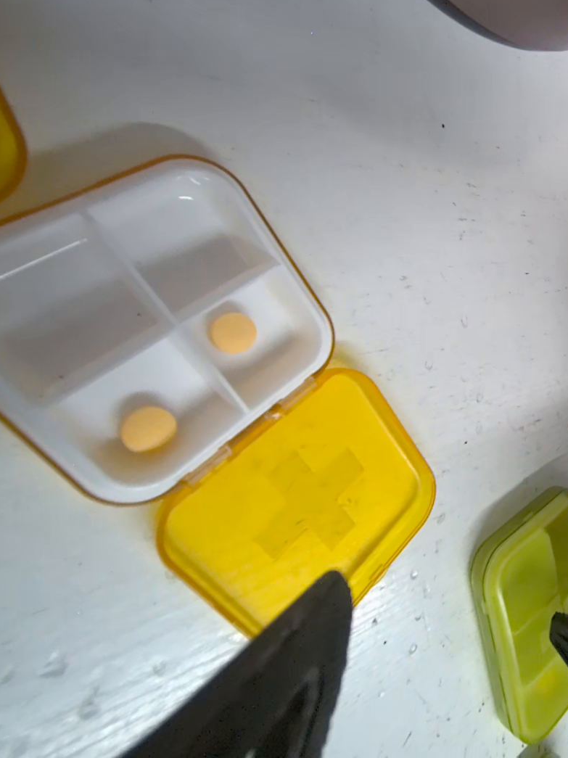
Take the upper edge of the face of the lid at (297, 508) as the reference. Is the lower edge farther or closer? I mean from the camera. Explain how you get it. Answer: Normal (right, down, forward): x=0.35, y=0.16, z=-0.92
Result: farther
